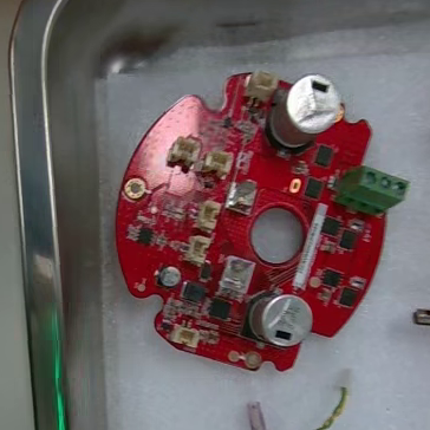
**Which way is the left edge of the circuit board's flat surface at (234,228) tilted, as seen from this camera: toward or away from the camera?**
Toward the camera

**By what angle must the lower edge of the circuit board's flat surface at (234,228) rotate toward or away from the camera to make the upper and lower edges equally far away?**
Turn it 7° away from the camera

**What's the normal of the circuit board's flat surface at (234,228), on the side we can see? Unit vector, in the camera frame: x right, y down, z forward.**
[0.25, -0.14, -0.96]

